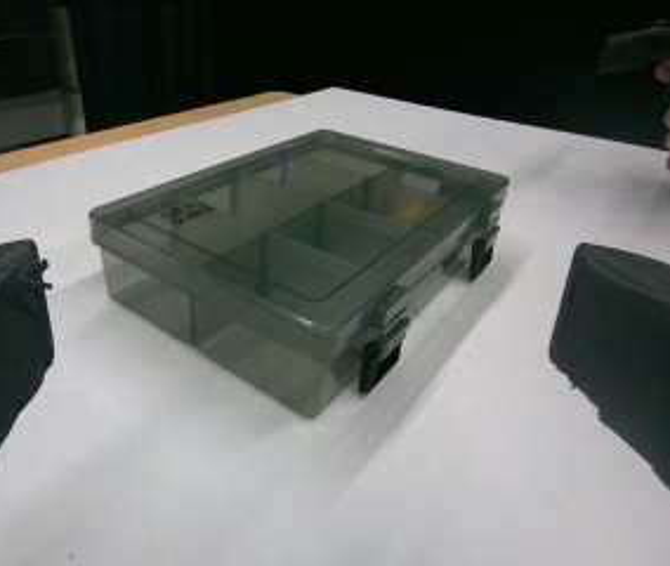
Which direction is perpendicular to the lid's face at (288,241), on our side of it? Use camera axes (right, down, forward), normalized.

(0.10, -0.87, -0.49)

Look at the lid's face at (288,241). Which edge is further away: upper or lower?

upper

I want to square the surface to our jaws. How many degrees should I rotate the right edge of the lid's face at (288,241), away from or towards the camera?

turn it towards the camera by 2°

